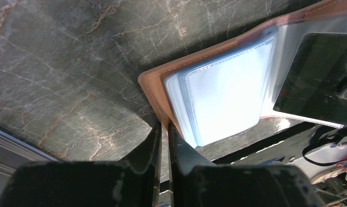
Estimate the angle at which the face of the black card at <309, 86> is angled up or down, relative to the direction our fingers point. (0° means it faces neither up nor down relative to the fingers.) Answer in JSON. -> {"direction": "down", "degrees": 6}
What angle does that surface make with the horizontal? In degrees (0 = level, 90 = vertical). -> 46 degrees
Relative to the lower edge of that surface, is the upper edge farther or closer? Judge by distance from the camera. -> Closer
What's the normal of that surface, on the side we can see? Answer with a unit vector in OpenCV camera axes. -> [-0.46, 0.73, -0.50]
